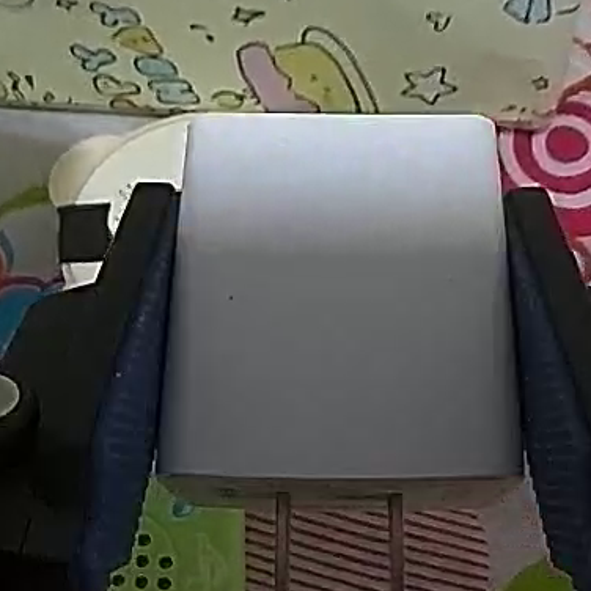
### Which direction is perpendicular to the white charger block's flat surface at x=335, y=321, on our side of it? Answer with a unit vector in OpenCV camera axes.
(-0.06, -0.34, -0.94)

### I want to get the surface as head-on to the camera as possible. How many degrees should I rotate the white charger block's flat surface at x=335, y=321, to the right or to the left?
turn it 1° right

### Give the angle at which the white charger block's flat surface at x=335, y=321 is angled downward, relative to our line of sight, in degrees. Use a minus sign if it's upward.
-18

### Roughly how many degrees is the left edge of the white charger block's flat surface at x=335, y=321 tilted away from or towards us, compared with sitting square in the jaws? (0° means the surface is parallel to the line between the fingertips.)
1° away

